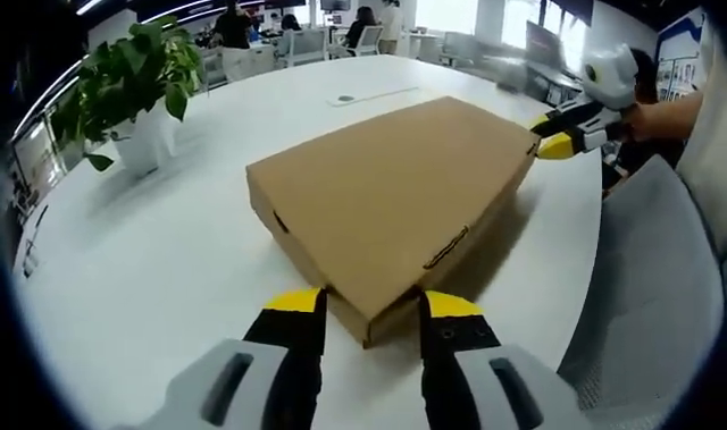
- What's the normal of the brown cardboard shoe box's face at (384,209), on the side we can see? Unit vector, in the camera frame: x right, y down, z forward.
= x=0.01, y=-0.67, z=-0.74
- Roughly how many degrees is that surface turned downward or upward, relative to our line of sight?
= 44° upward
